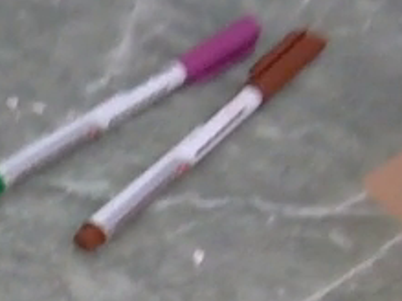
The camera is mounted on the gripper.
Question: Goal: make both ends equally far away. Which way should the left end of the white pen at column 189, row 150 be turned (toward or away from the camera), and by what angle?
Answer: Turn it away from the camera by 39°

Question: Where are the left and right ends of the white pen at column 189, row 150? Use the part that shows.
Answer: column 78, row 246 and column 320, row 37

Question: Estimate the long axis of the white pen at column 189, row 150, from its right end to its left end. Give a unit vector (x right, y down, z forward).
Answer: [-0.55, 0.55, -0.63]

